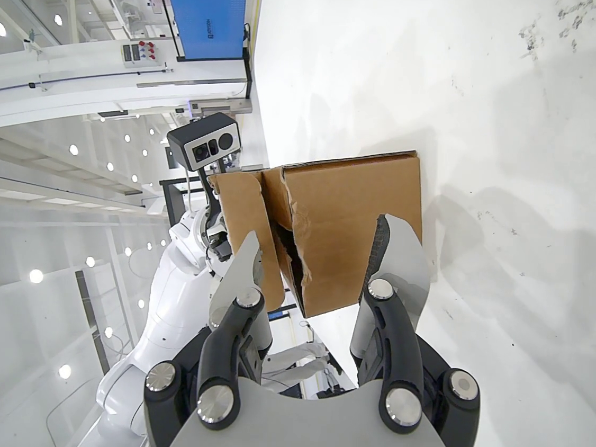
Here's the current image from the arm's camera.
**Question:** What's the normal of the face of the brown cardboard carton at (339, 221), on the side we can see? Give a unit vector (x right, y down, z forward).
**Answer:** [0.16, 0.18, -0.97]

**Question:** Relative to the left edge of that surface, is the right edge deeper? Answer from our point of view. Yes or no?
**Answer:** Yes.

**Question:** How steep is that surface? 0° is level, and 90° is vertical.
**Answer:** 85°.

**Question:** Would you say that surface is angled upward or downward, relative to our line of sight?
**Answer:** Down.

